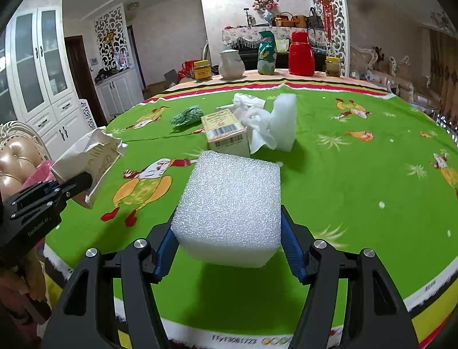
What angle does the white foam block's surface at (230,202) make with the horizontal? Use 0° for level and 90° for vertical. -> 13 degrees.
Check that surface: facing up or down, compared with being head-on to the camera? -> Up.
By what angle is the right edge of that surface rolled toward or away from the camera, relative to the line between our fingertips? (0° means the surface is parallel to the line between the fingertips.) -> 2 degrees away from the camera.
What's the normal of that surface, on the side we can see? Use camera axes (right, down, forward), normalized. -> x=0.03, y=-0.64, z=-0.77
